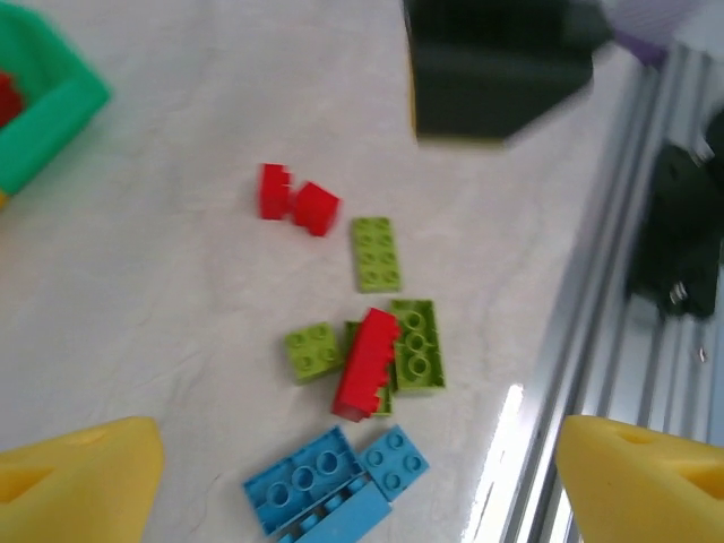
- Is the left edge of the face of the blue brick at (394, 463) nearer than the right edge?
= Yep.
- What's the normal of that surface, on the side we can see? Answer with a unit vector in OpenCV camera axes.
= [0.15, -0.49, -0.86]
